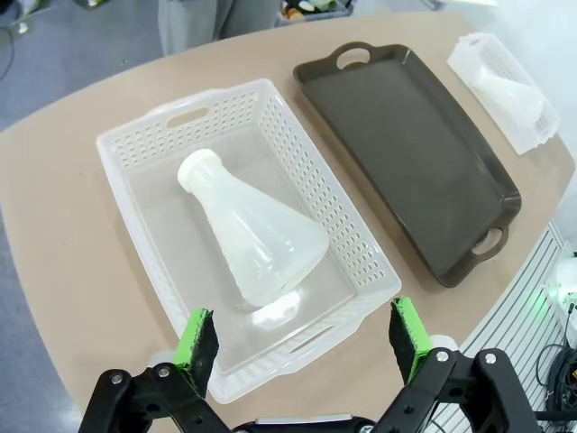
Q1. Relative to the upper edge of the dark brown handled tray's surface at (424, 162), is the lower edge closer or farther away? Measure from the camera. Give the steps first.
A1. Normal (right, down, forward): [0.23, -0.34, -0.91]
Result: closer

